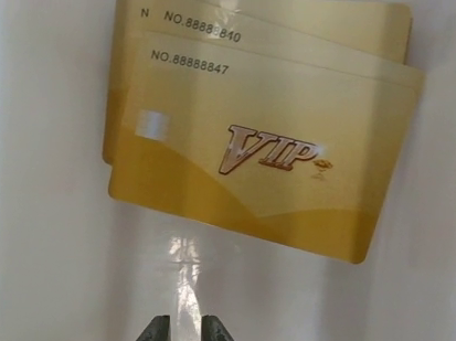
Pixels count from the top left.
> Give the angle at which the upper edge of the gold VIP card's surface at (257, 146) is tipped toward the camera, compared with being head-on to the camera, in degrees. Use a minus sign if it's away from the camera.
-4
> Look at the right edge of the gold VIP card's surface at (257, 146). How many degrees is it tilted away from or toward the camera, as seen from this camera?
Toward the camera by 2 degrees
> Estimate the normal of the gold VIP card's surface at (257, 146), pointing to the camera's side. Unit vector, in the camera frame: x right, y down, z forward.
x=-0.09, y=-0.02, z=-1.00
